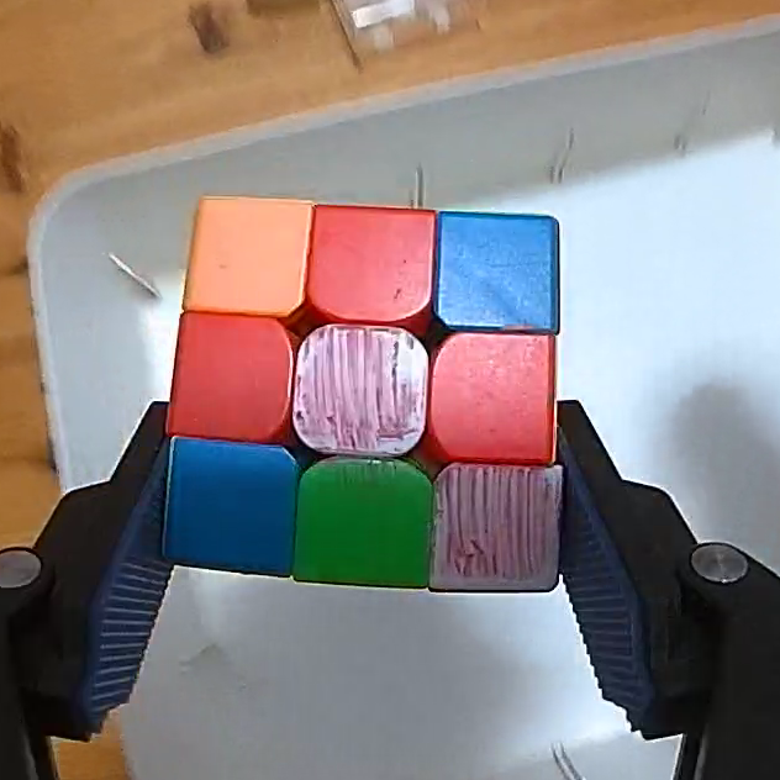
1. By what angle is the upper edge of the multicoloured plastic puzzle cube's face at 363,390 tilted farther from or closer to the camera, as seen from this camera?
4 degrees farther.
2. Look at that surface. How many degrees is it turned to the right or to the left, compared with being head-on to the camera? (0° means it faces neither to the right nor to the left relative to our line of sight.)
2 degrees left.
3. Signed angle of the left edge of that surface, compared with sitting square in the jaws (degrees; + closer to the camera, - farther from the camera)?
-3
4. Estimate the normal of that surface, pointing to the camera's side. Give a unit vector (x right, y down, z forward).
(0.00, -0.08, -1.00)
